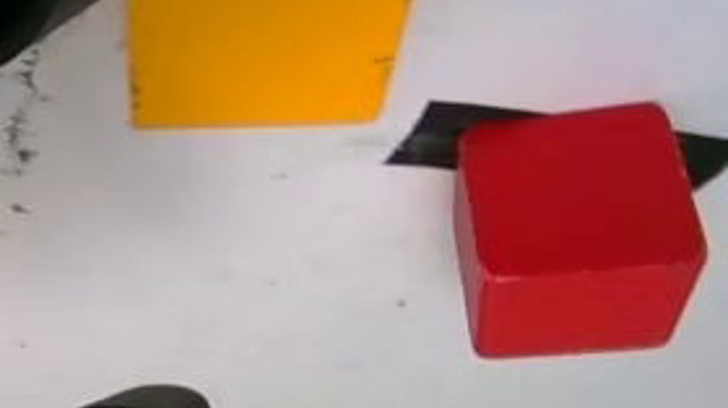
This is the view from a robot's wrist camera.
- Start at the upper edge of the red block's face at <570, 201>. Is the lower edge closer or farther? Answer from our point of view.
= Closer.
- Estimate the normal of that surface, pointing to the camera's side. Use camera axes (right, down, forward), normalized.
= (-0.05, -0.53, -0.84)
